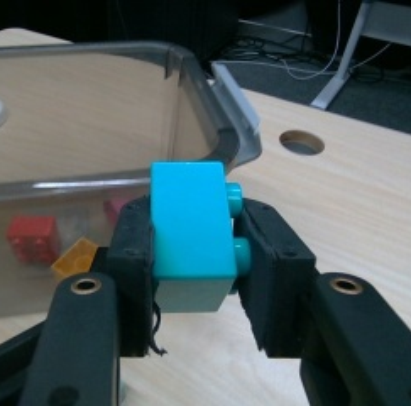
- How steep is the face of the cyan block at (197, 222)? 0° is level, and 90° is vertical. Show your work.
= Normal (right, down, forward): x=0.08, y=-0.58, z=-0.81
Up: x=0.10, y=-0.72, z=-0.69
Result: 11°
